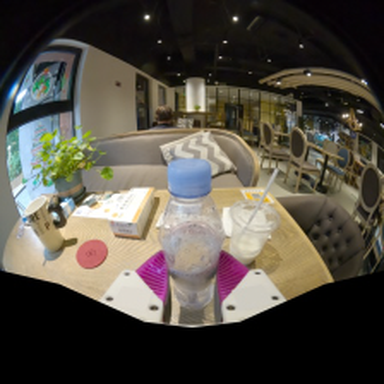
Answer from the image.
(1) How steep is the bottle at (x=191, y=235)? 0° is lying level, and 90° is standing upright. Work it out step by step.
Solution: Ends: upper (x=187, y=159); lower (x=195, y=309)
Axis, lower to upper (right, down, forward): [-0.03, -0.94, -0.33]
Up: [0.00, -0.88, -0.47]
Result: 81°
